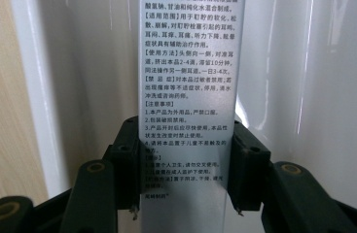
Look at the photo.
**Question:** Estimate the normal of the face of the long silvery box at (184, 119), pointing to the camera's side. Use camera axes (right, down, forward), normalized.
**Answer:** [0.15, 0.19, -0.97]

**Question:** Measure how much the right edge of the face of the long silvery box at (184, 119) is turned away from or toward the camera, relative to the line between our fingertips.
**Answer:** 3 deg away

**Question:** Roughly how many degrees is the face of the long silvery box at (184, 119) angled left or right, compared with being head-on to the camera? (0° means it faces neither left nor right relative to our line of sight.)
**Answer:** 10 deg right

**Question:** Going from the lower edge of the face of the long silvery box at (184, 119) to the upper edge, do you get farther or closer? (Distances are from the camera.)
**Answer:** Closer

